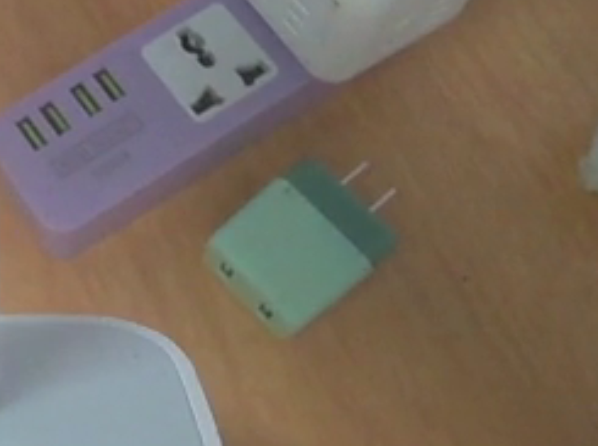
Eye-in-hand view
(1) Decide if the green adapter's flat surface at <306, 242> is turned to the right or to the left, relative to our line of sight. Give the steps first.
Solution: Normal (right, down, forward): [0.21, -0.29, -0.93]
Result: To the right
